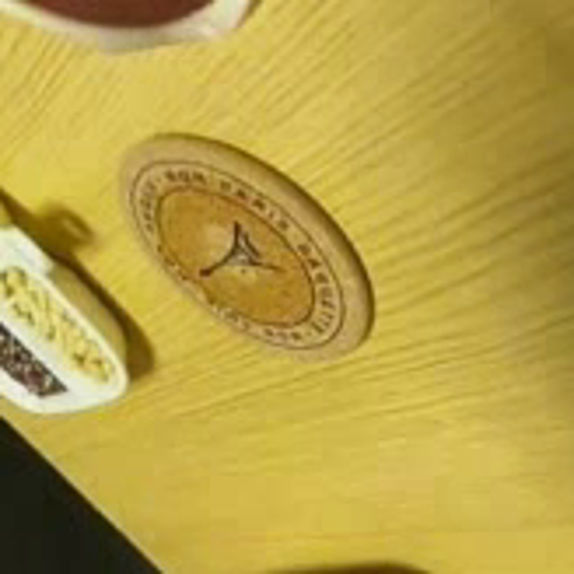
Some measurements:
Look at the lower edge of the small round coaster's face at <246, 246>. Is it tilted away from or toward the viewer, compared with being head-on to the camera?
Away.

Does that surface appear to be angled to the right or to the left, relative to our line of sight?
Left.

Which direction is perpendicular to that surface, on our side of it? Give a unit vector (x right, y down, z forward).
(-0.61, 0.64, -0.48)

